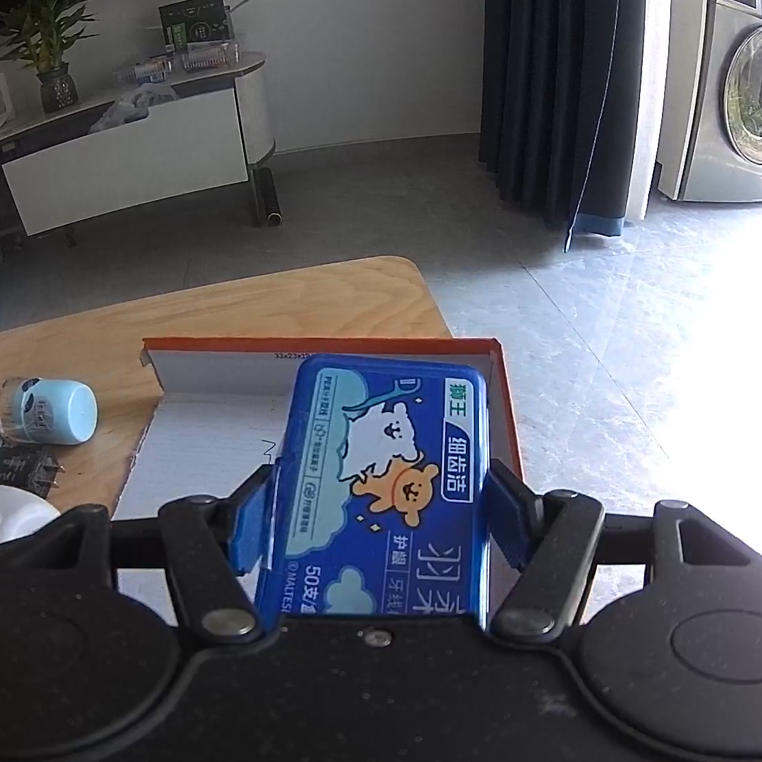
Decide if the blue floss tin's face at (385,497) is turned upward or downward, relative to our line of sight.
up

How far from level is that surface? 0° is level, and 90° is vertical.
11°

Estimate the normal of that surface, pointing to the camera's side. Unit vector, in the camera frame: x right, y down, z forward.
[0.01, -0.54, -0.84]

